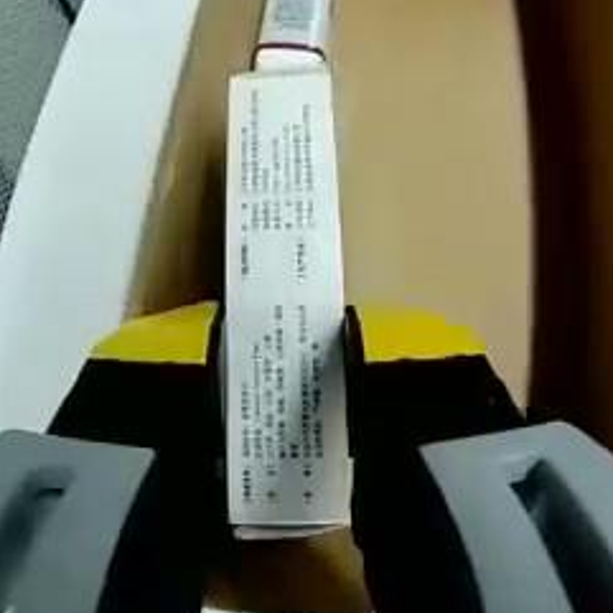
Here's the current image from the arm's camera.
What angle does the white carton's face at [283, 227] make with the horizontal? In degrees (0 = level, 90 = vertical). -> 3°
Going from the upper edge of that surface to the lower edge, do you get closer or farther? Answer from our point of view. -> closer
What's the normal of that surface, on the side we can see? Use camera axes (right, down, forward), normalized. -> [0.01, -0.12, -0.99]
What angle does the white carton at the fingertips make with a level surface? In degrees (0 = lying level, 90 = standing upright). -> 2°
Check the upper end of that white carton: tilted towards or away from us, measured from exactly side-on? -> away from us
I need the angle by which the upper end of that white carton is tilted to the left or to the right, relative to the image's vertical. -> to the left by 1°
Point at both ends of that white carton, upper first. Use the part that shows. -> [279, 70] and [291, 537]
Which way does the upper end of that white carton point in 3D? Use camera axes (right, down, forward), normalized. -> [-0.04, -0.99, 0.14]
